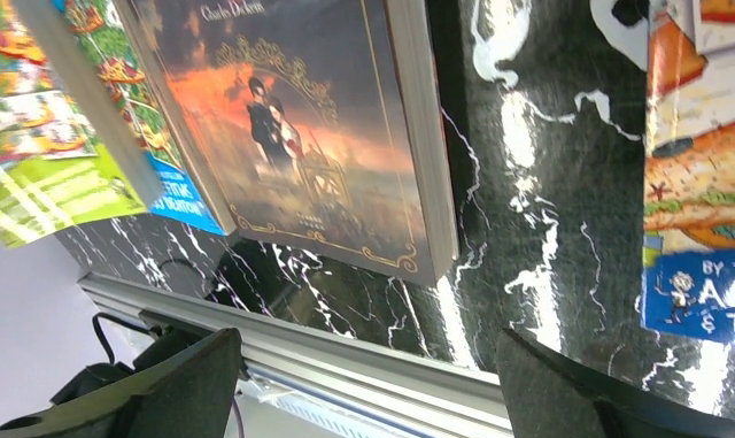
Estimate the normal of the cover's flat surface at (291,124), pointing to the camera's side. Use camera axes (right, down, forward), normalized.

(-0.55, 0.53, -0.64)

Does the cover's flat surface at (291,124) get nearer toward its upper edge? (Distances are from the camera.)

Yes

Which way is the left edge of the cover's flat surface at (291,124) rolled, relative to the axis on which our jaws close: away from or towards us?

Away from us

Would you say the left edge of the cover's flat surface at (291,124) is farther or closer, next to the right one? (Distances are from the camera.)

Farther

